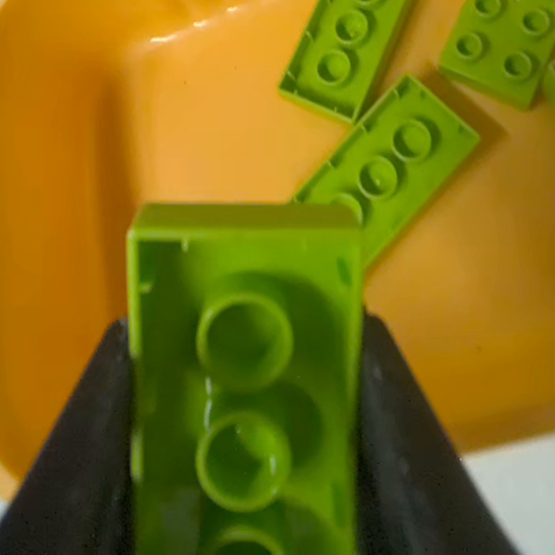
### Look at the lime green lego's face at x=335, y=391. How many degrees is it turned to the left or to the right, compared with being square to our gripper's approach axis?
1° to the right

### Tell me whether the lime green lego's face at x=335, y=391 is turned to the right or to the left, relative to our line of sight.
to the right

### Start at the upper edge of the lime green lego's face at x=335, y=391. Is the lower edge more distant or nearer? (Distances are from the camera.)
more distant

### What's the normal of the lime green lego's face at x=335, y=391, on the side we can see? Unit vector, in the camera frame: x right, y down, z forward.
(0.08, 0.32, -0.95)

